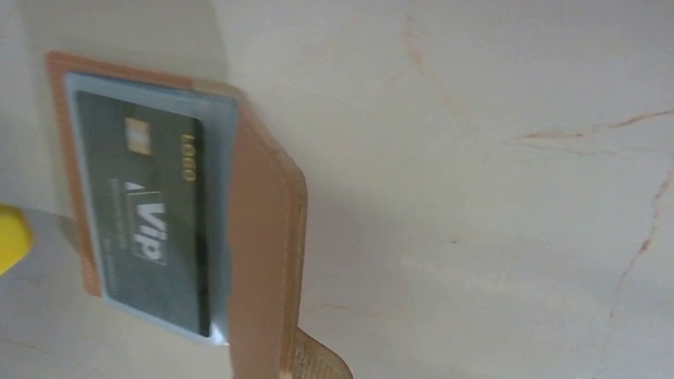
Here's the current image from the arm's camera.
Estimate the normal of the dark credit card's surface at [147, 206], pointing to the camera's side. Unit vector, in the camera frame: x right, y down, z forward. (-0.37, 0.26, -0.89)
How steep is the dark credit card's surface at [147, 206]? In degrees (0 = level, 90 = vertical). 1 degree
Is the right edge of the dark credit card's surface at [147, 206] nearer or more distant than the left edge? nearer
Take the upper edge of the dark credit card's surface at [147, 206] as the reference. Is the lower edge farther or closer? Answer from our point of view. farther
